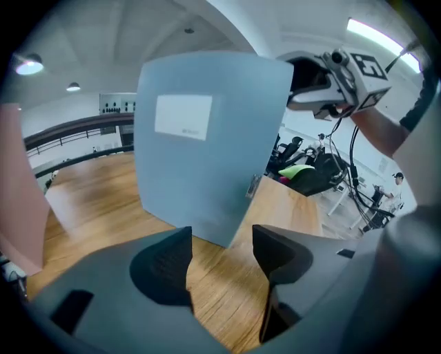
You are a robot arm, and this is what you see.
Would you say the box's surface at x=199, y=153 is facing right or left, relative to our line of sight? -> left
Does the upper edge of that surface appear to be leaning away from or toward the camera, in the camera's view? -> toward the camera
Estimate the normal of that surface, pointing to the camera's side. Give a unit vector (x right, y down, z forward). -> [-0.25, 0.39, -0.89]
